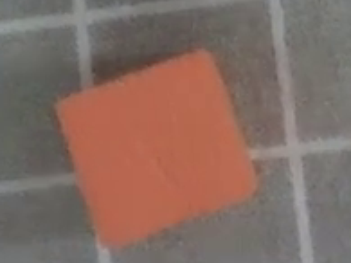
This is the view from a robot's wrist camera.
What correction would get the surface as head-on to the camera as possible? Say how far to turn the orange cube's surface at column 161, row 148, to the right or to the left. turn it 6° right
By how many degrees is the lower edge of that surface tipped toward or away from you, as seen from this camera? 3° away
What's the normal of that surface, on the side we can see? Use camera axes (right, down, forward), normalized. [-0.10, 0.04, -0.99]
